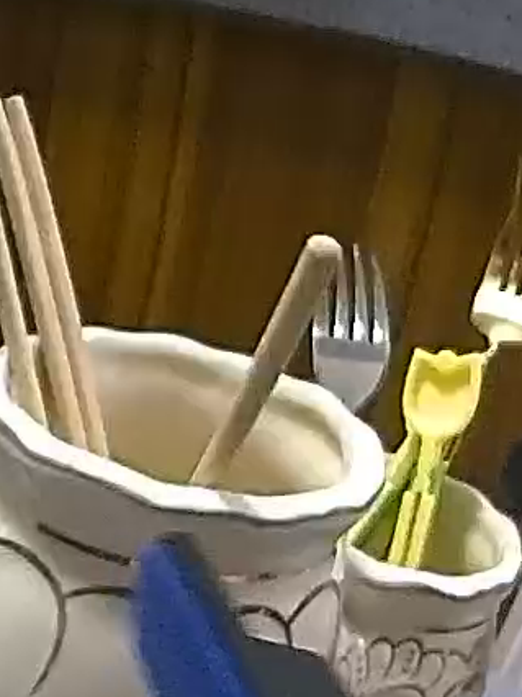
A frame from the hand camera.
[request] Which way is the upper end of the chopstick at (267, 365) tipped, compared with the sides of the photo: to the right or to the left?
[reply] to the right
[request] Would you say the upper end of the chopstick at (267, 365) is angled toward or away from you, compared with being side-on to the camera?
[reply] toward me
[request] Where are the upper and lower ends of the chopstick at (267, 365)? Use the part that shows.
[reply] (331, 238) and (198, 489)
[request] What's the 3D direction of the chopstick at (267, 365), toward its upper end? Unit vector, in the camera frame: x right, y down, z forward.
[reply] [0.35, -0.67, -0.66]
